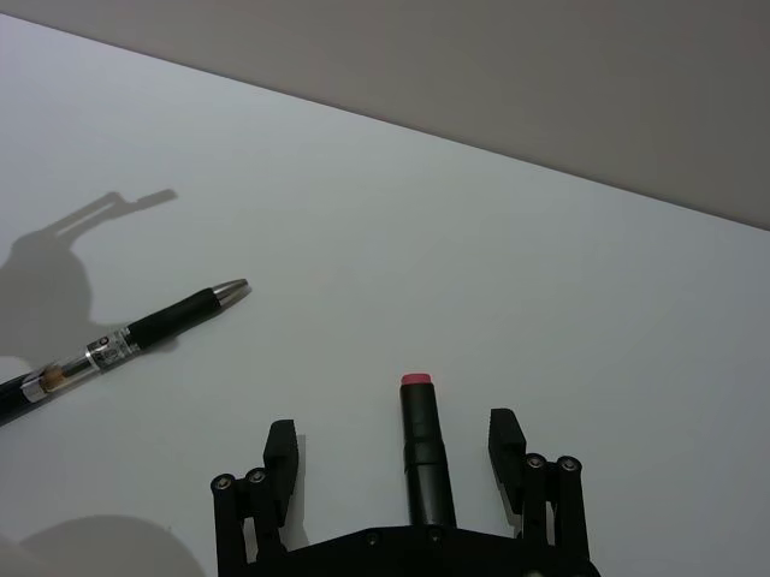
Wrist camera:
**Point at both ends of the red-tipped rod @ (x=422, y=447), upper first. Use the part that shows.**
(x=413, y=373) and (x=432, y=528)

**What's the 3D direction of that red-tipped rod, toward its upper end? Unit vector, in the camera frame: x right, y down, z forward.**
x=-0.07, y=-0.76, z=0.64

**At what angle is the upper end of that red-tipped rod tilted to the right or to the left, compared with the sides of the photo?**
left by 7°

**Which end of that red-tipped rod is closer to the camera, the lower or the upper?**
lower

